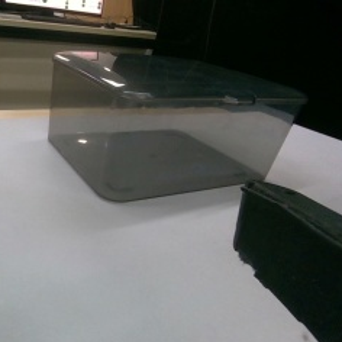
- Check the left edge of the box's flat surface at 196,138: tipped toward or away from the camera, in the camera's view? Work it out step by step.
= Normal (right, down, forward): x=0.60, y=0.49, z=-0.63
Result: toward the camera
